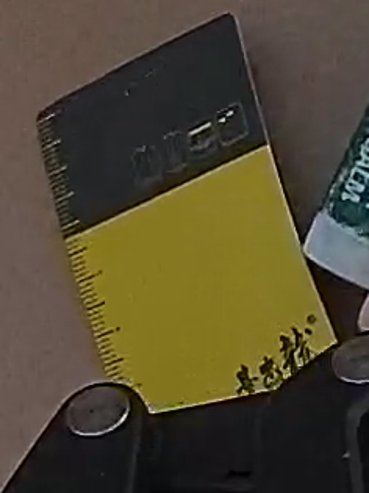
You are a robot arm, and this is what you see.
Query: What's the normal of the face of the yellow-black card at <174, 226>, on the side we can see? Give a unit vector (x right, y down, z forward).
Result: (-0.59, -0.01, -0.81)
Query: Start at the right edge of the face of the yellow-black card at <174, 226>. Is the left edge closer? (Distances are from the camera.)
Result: nope
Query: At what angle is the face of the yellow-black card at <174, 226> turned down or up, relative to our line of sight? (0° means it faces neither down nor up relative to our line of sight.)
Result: 2° up
